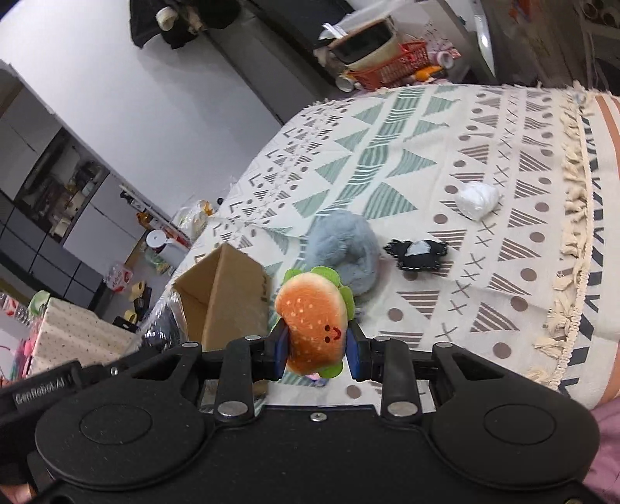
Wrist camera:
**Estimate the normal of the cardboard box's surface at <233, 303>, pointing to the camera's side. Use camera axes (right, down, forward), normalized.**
(0.77, -0.50, -0.40)

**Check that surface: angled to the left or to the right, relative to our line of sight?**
Right.

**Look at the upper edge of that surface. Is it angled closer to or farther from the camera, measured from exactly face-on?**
Farther.

